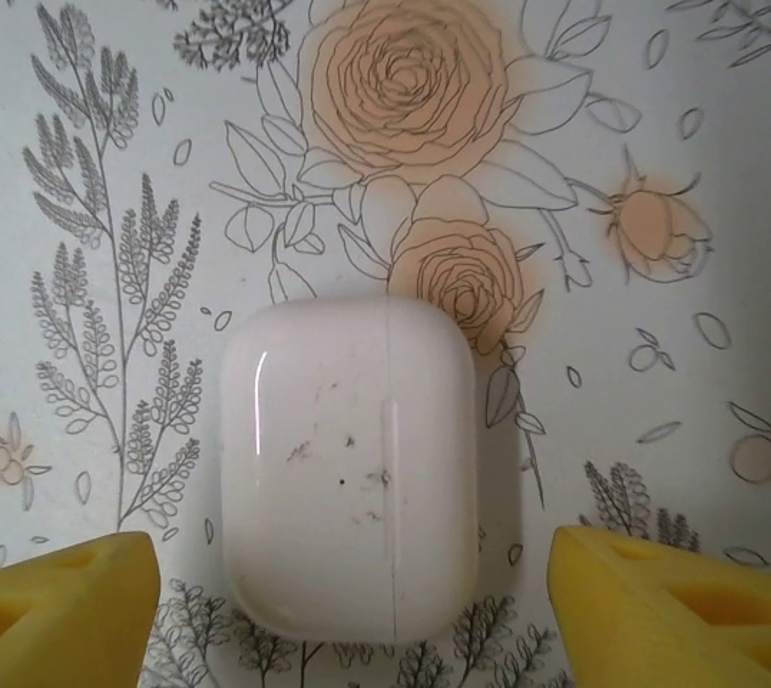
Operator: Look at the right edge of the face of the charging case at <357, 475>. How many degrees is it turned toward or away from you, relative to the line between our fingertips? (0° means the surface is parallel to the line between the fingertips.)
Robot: toward by 3 degrees
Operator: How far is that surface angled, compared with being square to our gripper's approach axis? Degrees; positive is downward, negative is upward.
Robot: -27
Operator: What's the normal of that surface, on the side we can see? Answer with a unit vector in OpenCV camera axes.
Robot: (0.02, -0.03, -1.00)
